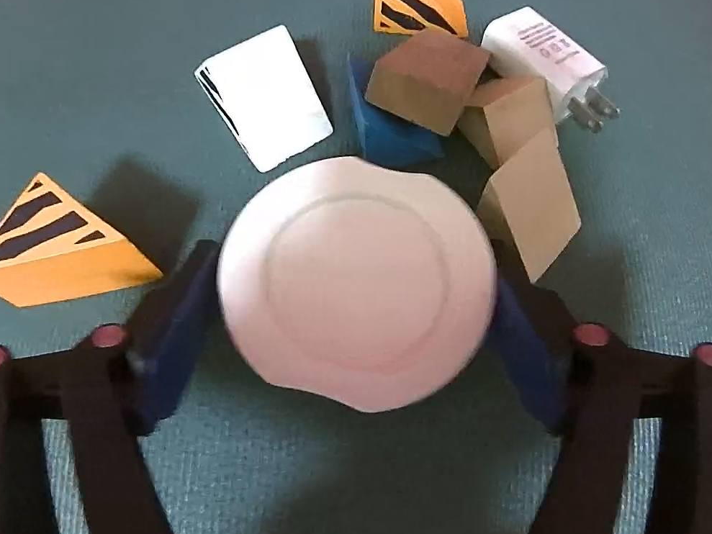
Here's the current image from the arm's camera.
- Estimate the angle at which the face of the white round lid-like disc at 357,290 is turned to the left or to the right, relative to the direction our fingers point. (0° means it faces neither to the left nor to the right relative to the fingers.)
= Left by 2°
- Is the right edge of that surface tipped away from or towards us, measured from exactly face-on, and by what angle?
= 0°
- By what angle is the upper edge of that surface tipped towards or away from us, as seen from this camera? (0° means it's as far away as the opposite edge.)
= Away by 9°
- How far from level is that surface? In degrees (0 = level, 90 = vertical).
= 8°
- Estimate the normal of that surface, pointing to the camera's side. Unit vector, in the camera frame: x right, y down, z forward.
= (0.00, -0.20, -0.98)
